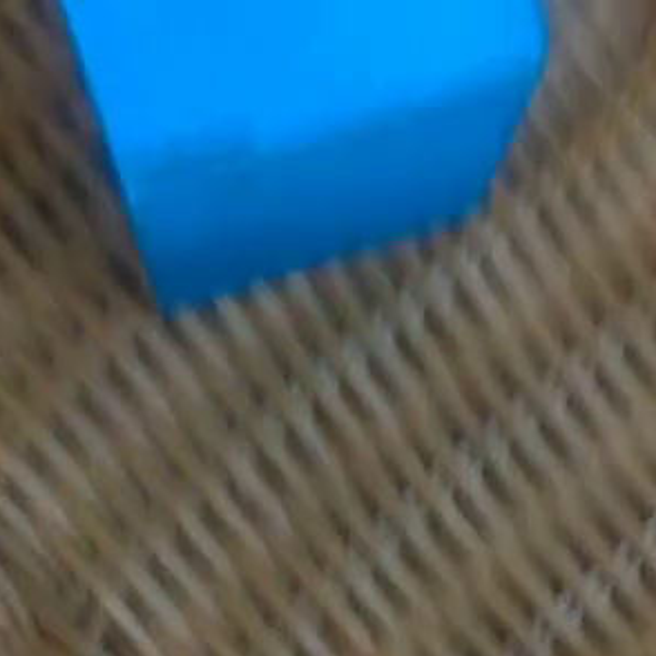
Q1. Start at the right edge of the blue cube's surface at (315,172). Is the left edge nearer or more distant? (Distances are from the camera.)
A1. Nearer

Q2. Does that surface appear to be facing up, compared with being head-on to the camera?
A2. No

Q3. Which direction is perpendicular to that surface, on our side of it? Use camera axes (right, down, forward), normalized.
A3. x=0.29, y=0.92, z=-0.25

